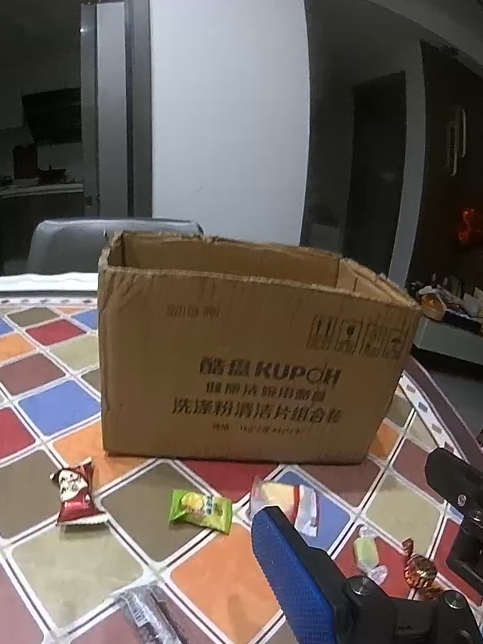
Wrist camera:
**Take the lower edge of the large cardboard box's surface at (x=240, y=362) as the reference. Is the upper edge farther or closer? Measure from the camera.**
closer

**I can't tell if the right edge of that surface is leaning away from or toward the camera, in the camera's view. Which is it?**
away

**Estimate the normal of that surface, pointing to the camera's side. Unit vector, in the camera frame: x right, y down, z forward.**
x=0.17, y=0.41, z=-0.90

